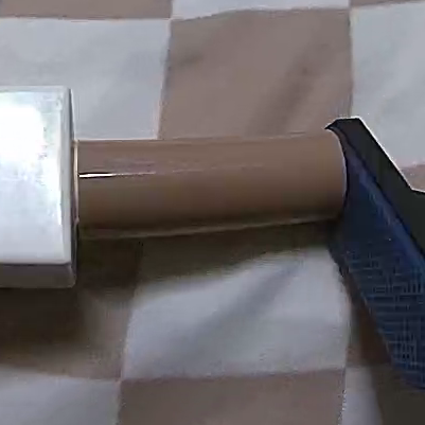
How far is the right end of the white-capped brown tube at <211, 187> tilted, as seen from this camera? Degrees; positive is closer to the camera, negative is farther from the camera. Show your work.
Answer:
Ends: right <345, 175>; left <77, 193>
Axis, left to right (right, down, forward): (0.98, -0.06, 0.20)
Result: -12
